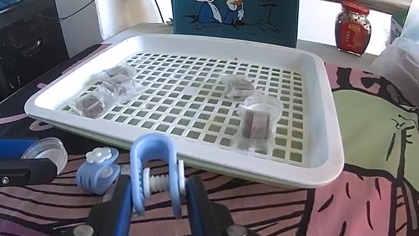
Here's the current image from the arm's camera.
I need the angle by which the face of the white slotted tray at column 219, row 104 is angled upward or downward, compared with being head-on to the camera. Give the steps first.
Normal (right, down, forward): [0.01, -0.82, -0.58]
Result: upward by 58°
